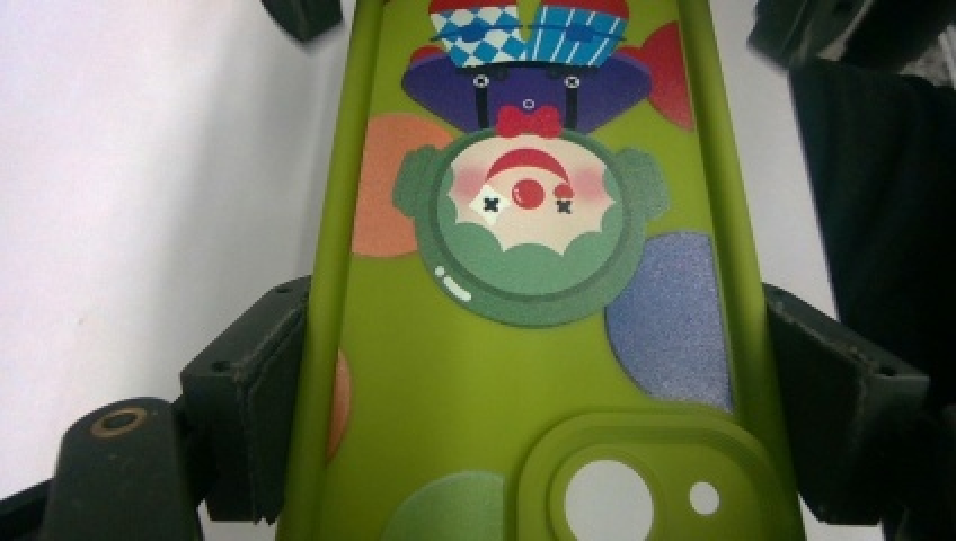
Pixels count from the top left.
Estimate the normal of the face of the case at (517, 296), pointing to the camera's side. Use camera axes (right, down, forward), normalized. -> [-0.03, -0.33, -0.94]
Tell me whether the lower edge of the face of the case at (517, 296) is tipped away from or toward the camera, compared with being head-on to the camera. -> Toward
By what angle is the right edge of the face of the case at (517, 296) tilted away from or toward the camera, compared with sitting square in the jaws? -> 2° toward
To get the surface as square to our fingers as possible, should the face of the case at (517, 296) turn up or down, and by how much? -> Turn it 37° down
